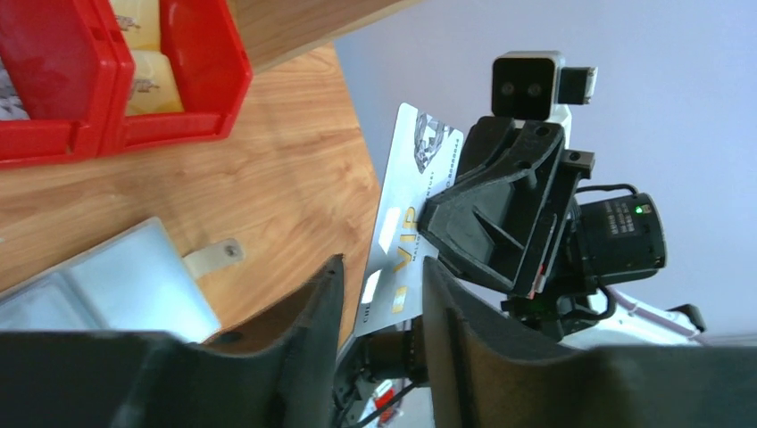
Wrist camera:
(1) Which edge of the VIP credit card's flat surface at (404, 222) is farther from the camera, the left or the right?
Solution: Right
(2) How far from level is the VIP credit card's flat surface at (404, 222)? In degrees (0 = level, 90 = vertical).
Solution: 28°
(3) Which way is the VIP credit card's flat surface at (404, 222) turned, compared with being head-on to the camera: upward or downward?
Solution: Down
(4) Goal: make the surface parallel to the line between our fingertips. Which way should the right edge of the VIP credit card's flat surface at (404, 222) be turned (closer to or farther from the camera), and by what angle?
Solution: Turn it closer to the camera by 51°
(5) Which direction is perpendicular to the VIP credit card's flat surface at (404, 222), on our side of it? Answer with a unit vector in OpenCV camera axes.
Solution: (0.77, 0.22, -0.60)
